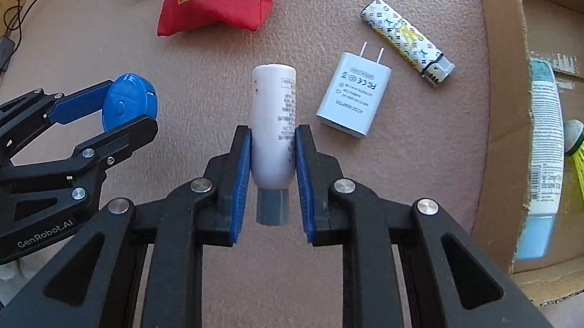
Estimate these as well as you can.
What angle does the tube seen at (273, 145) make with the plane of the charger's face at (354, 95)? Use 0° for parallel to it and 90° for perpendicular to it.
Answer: 10 degrees.
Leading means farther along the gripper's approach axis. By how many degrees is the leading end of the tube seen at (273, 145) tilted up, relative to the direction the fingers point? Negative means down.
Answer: 62
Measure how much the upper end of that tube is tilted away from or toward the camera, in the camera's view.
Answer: 5 degrees toward the camera.
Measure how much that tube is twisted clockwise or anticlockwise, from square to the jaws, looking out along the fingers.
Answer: 0 degrees.
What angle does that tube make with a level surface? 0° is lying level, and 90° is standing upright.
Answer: 11 degrees.
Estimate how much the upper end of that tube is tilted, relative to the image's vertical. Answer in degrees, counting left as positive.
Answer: 0
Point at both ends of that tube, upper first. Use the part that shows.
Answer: (273, 64) and (273, 225)
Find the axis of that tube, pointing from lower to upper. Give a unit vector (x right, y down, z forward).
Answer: x=0.00, y=-0.99, z=-0.14
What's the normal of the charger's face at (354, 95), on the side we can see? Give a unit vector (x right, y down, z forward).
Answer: x=-0.18, y=-0.03, z=-0.98
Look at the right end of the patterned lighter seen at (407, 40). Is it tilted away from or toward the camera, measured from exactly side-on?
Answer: Toward the camera.
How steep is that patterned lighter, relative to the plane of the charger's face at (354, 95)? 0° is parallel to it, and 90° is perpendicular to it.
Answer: 0 degrees.
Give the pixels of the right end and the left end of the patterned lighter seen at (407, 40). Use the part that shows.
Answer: (445, 78) and (367, 4)
